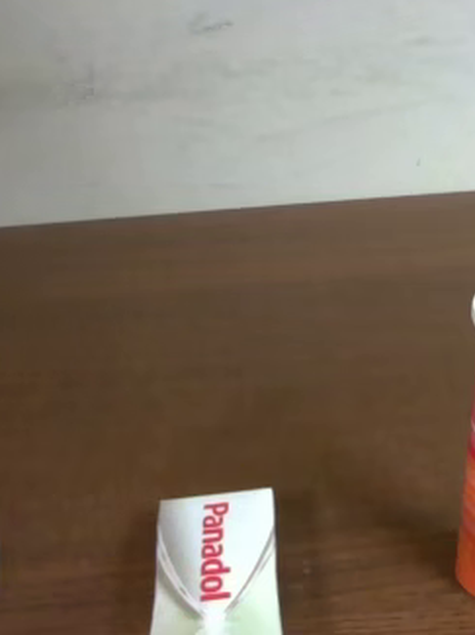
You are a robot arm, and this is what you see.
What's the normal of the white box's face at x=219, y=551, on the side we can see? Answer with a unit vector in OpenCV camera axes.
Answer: x=-0.10, y=-0.85, z=-0.52
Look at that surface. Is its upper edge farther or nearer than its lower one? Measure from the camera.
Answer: farther
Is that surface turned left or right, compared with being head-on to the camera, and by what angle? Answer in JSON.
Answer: {"direction": "left", "degrees": 9}
